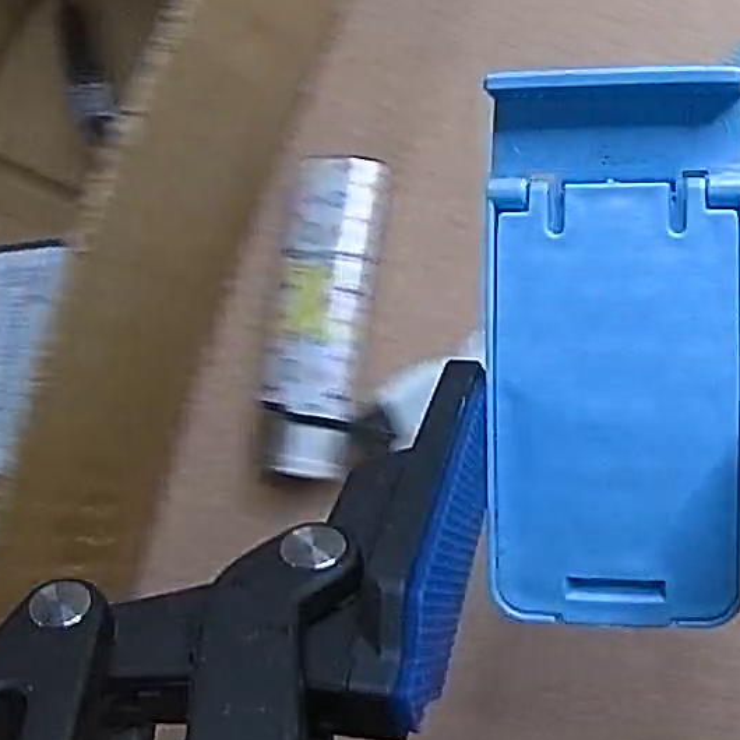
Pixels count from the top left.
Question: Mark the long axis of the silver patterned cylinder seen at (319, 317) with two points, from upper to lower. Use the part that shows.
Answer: (347, 154) and (298, 480)

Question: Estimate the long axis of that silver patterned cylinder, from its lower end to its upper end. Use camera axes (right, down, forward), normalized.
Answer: x=0.14, y=-0.98, z=0.13

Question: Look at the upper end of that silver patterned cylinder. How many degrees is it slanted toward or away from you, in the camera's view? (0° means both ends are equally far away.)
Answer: Away from me by 11 degrees.

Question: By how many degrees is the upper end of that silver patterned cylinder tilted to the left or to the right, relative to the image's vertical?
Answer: To the right by 9 degrees.

